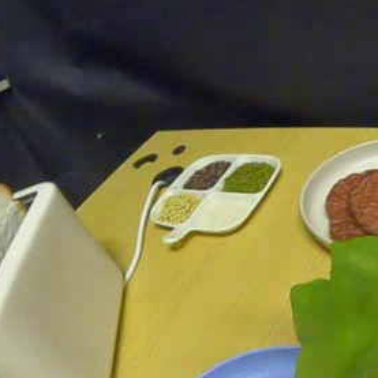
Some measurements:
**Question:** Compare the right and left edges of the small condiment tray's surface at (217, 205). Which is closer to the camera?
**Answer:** right

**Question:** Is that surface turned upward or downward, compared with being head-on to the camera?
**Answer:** up

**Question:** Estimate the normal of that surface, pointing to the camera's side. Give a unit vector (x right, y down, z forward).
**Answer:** x=-0.40, y=-0.76, z=-0.51

